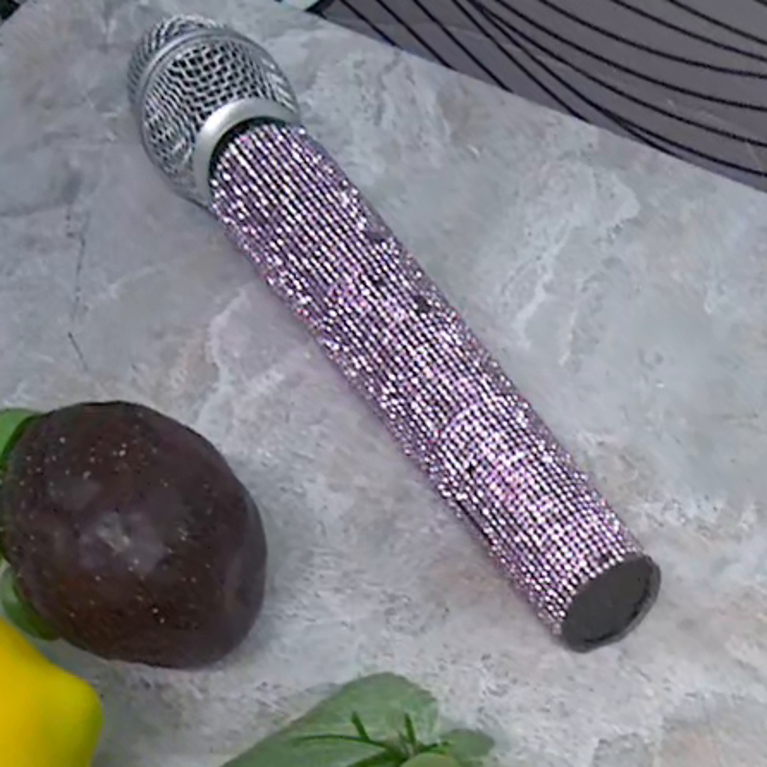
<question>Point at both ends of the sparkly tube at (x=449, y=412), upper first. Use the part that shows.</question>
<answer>(x=228, y=137) and (x=625, y=630)</answer>
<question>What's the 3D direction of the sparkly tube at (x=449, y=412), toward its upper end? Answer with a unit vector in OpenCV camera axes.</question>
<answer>[-0.48, -0.58, 0.66]</answer>
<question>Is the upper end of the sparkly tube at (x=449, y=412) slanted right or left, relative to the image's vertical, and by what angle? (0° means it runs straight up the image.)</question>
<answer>left by 39 degrees</answer>
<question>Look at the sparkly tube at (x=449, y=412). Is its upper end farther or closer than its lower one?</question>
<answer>farther</answer>
